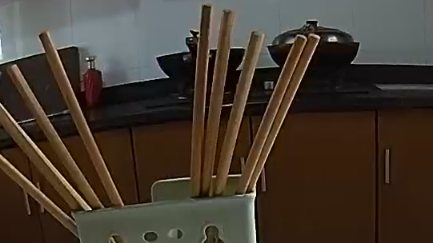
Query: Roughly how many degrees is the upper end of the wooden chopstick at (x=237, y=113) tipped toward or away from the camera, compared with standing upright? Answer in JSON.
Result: {"direction": "toward", "degrees": 23}
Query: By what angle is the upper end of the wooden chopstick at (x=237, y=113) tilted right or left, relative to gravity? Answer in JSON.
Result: {"direction": "right", "degrees": 17}
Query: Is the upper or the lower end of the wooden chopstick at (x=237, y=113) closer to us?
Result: the upper end
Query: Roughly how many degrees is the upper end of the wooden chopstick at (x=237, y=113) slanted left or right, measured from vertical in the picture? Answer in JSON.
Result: {"direction": "right", "degrees": 15}
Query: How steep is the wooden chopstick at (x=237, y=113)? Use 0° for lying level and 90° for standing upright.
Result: 62 degrees
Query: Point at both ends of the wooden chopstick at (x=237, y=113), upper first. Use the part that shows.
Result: (x=259, y=31) and (x=216, y=195)
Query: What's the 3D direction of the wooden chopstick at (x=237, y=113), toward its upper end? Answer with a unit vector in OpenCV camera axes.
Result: (0.19, -0.86, -0.46)
